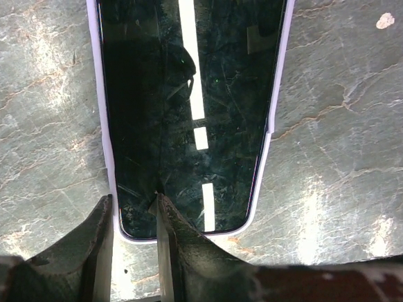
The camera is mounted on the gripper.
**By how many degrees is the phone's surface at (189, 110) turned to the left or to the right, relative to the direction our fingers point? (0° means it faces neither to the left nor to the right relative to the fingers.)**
Right by 3°

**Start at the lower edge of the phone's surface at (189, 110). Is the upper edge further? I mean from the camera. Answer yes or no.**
No

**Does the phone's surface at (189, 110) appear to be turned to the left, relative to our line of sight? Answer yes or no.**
No

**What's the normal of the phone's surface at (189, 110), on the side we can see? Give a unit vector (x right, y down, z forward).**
(0.22, 0.43, -0.87)

